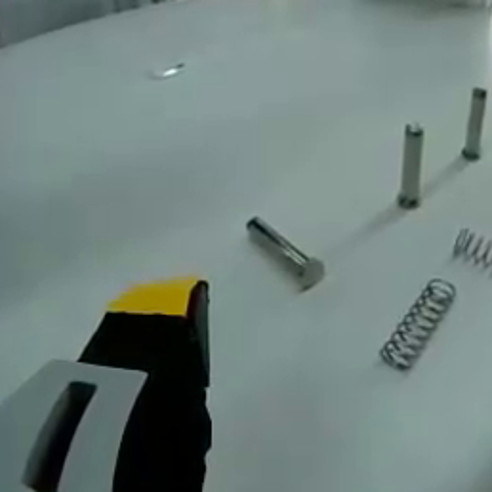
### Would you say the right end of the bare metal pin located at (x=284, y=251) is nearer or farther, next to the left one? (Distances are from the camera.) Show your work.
Ends: right (x=321, y=280); left (x=249, y=220)
Axis, left to right (right, down, forward): x=0.52, y=0.50, z=-0.69
Result: Nearer.

